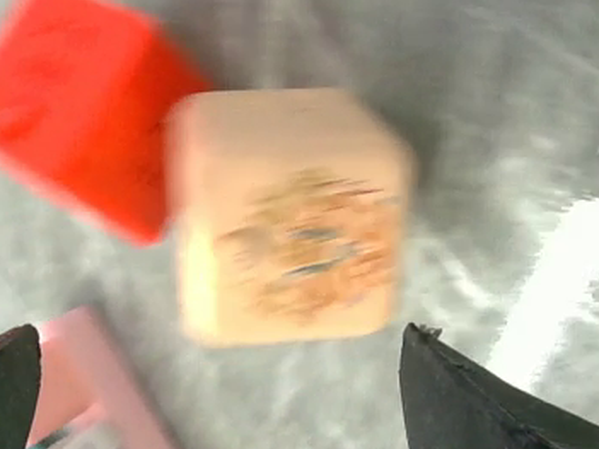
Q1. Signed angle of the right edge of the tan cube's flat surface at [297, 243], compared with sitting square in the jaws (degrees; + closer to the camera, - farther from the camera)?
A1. -6

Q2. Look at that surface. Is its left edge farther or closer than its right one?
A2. closer

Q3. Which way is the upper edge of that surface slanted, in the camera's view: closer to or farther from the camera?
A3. closer

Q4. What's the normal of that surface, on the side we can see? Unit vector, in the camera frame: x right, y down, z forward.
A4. x=0.18, y=0.44, z=-0.88

